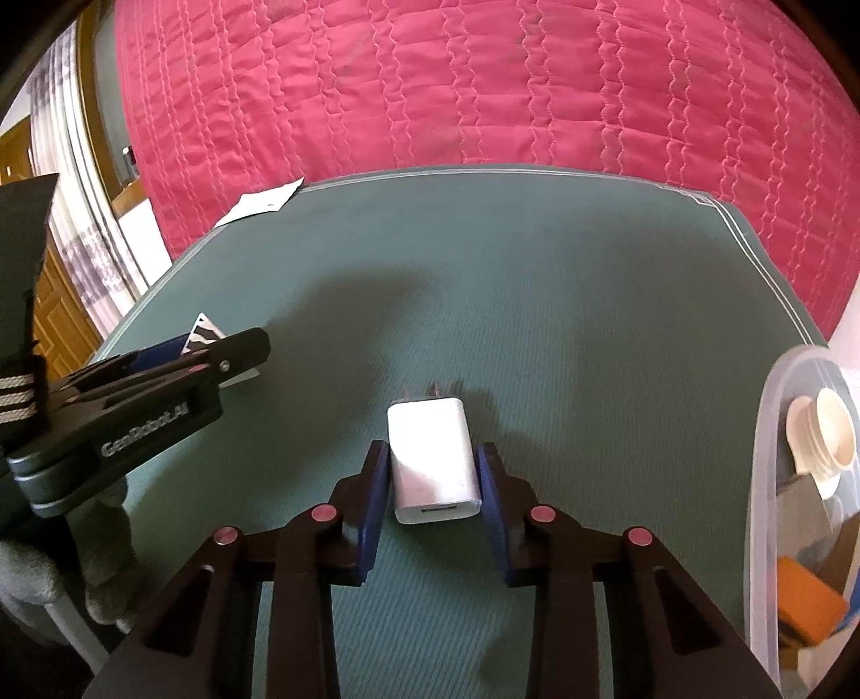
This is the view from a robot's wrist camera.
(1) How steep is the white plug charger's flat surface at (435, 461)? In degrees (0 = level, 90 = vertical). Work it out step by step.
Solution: Normal (right, down, forward): (-0.08, -0.65, -0.75)
Up: (-0.15, -0.68, -0.72)
Result: 5°
